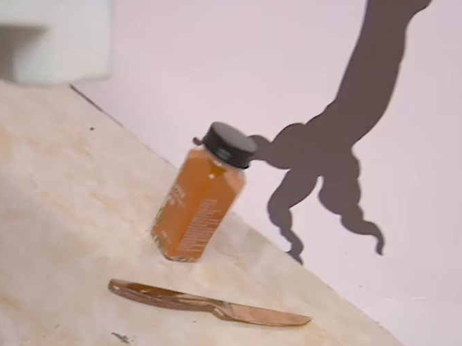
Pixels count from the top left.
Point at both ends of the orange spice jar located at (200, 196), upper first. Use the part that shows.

(235, 128) and (168, 258)

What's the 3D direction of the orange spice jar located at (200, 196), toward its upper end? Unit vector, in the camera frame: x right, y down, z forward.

(0.48, -0.84, -0.27)

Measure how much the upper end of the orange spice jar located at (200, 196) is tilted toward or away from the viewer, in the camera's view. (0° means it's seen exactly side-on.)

20° toward

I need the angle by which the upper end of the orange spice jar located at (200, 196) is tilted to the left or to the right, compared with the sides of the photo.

27° right

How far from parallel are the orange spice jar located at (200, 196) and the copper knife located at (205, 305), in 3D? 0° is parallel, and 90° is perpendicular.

90°

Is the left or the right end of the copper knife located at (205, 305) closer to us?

left

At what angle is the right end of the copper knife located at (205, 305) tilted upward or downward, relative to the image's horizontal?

11° down

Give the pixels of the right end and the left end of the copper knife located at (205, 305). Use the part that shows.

(309, 325) and (108, 287)

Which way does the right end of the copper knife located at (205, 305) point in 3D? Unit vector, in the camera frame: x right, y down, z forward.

(0.79, 0.28, 0.55)

